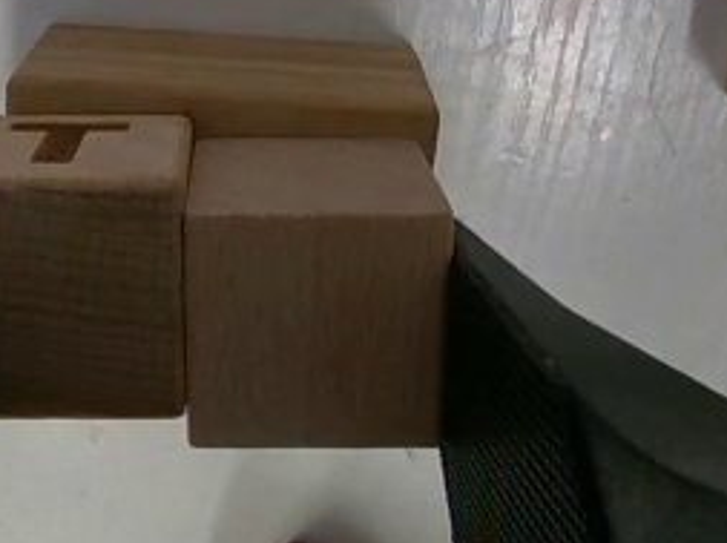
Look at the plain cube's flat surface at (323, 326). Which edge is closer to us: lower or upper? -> upper
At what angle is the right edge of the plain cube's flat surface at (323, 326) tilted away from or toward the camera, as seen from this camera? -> away by 4°
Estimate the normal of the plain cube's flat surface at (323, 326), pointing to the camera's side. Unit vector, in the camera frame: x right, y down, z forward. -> (0.10, 0.38, -0.92)
